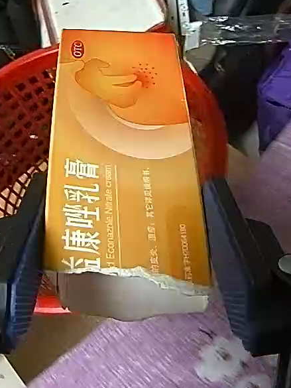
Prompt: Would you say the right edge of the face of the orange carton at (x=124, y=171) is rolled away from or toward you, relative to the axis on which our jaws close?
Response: away

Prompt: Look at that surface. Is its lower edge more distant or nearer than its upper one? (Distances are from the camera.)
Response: nearer

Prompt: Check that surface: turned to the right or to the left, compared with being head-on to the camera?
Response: right

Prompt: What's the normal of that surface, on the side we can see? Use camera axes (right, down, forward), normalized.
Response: (0.19, -0.48, -0.85)

